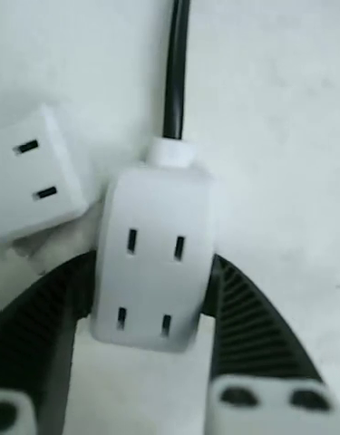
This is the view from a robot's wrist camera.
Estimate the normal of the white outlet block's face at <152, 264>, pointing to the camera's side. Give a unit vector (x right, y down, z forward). [-0.06, 0.18, -0.98]
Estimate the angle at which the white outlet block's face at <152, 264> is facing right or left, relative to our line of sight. left by 6°
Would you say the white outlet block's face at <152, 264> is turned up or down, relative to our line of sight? down
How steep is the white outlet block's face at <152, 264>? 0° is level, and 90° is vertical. 8°
